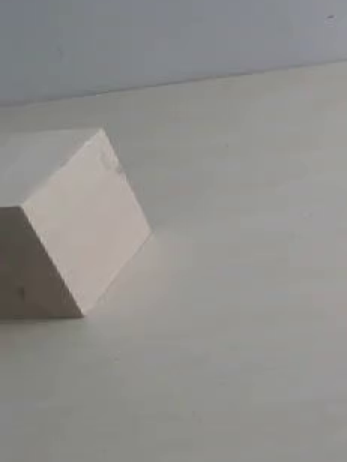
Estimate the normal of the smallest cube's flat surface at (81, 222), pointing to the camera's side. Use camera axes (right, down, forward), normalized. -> x=0.85, y=-0.12, z=-0.52
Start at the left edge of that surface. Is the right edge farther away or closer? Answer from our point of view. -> farther away
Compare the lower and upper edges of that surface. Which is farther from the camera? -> upper
